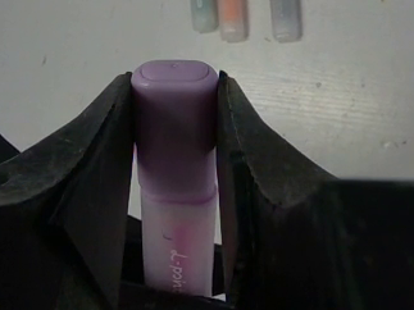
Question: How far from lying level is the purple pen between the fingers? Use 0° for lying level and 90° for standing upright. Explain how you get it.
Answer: Ends: lower x=178, y=296; upper x=177, y=60
Axis, upper to lower (right, down, forward): x=-0.03, y=0.74, z=0.67
Up: x=-0.44, y=-0.04, z=-0.90
Result: 38°

